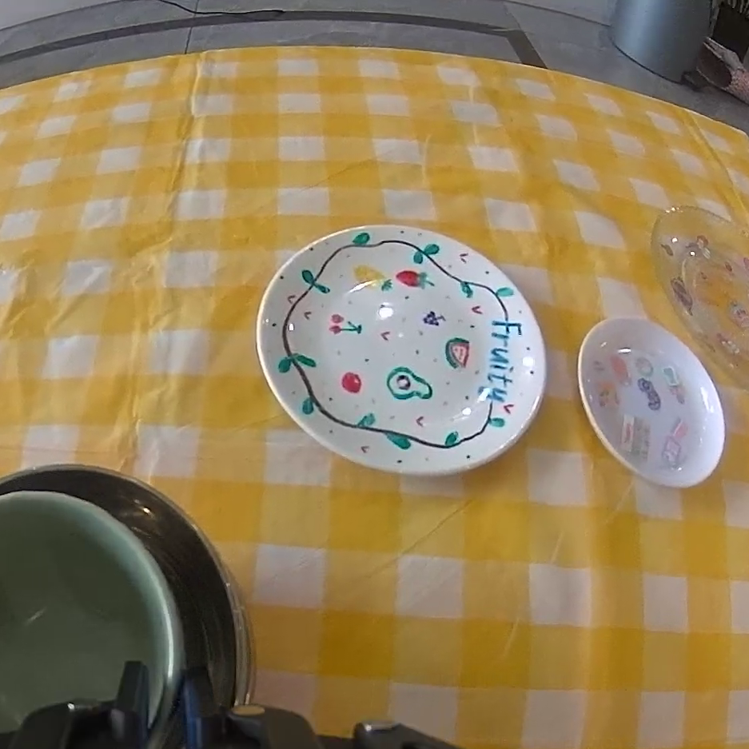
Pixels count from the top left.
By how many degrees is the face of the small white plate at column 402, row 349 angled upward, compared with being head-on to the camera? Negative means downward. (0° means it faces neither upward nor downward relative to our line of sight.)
32

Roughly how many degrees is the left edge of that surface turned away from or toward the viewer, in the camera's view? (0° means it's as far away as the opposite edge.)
Toward by 9°.

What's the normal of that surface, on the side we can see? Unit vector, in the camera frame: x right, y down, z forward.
(0.09, -0.50, -0.86)

